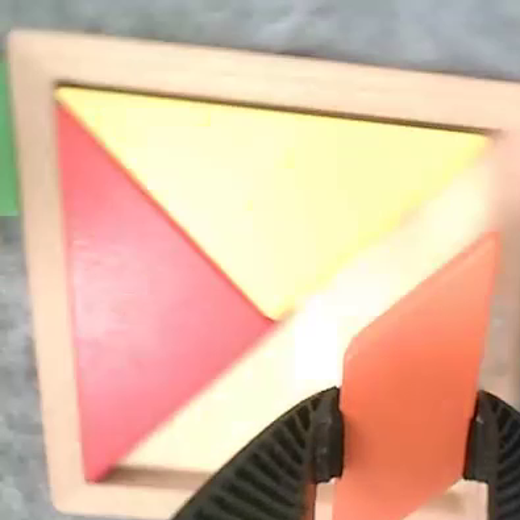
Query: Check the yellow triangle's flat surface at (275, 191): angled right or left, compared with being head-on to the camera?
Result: left
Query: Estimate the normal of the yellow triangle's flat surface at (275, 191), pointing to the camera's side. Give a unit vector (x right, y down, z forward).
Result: x=-0.21, y=0.22, z=-0.95
